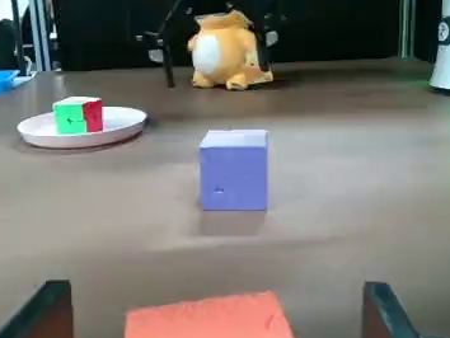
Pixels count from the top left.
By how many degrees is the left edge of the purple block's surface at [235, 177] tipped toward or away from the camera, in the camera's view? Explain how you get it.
Normal (right, down, forward): (-0.09, 0.37, -0.93)
Result: 4° away

